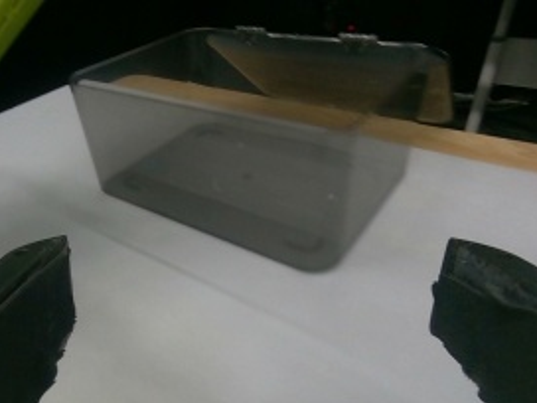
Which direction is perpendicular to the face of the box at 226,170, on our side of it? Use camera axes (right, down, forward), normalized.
(-0.51, 0.48, -0.72)

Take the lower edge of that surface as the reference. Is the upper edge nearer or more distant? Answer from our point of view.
nearer

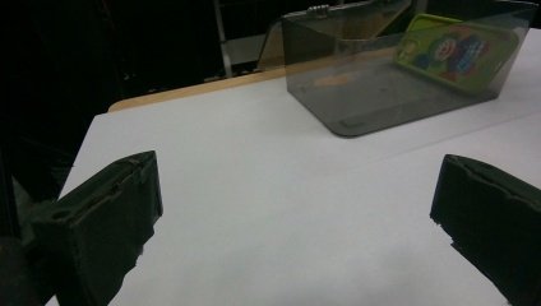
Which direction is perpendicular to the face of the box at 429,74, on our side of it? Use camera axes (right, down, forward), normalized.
(0.32, 0.52, -0.79)

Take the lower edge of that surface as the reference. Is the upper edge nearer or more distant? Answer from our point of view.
nearer

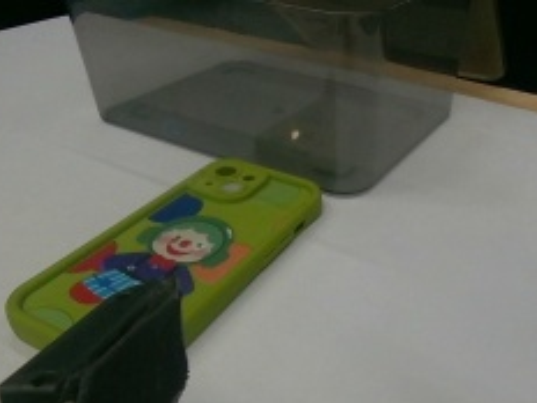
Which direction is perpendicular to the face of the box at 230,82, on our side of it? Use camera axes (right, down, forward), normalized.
(-0.60, 0.45, -0.67)

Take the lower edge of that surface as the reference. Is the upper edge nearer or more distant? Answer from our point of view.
nearer

